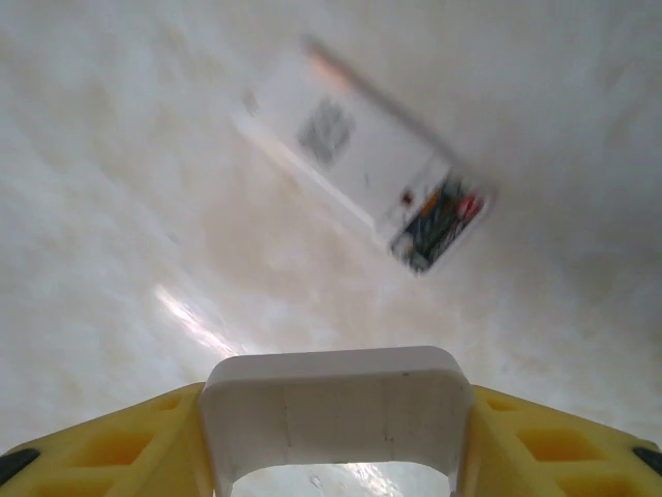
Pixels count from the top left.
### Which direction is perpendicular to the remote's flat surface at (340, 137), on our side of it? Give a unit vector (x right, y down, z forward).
[-0.15, 0.00, -0.99]

